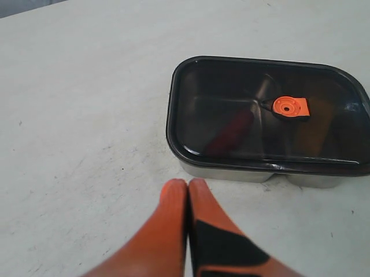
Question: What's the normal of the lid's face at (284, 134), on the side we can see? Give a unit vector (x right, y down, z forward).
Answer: (-0.03, -0.58, -0.82)

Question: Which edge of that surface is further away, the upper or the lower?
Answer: upper

